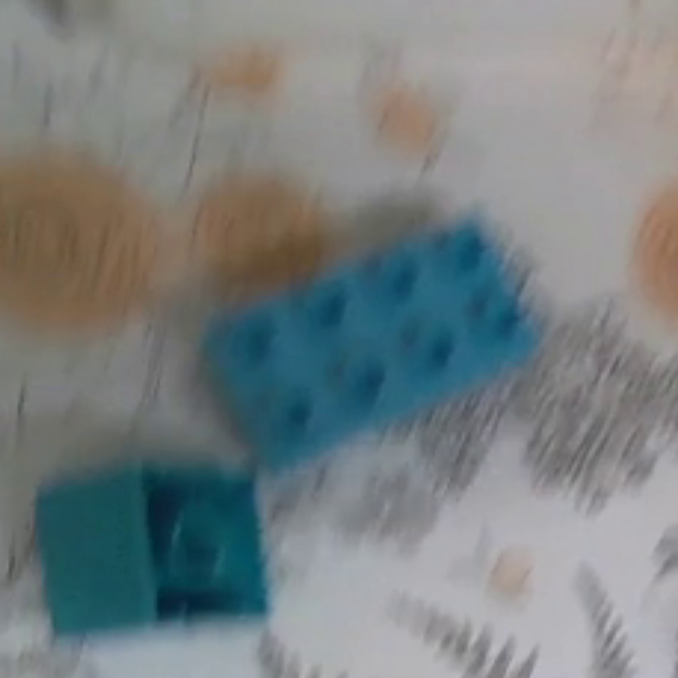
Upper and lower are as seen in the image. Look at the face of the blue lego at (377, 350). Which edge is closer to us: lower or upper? the lower edge
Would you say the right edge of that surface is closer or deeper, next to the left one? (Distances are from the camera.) deeper
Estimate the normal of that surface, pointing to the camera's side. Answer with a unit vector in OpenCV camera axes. [0.11, -0.29, -0.95]
